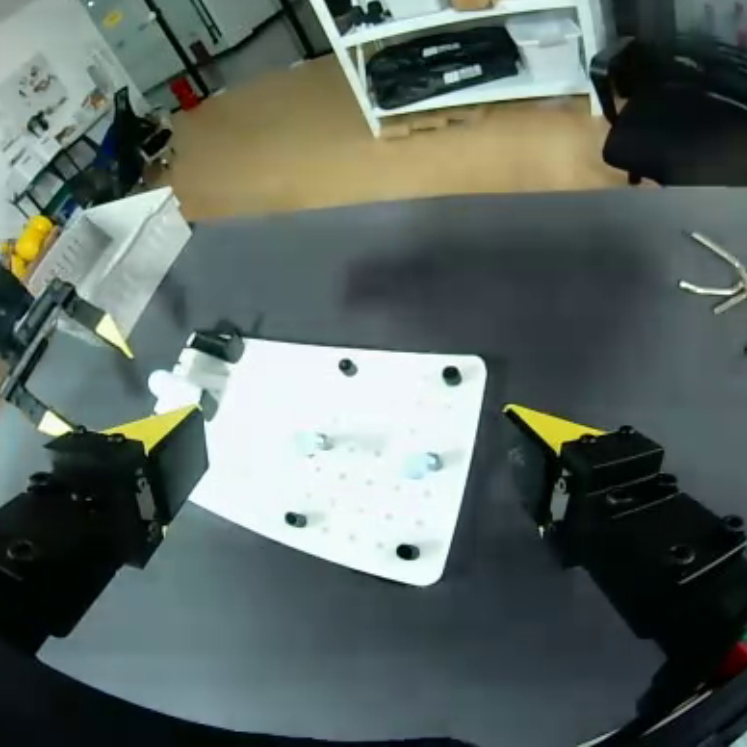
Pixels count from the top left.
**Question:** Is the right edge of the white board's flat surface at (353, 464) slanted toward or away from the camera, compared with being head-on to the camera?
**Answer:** Toward

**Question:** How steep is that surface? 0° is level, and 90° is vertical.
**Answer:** 0 degrees

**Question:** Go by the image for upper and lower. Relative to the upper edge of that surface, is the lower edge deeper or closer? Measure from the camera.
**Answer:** Closer

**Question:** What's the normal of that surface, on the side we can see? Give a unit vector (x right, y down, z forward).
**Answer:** (-0.35, -0.44, -0.83)

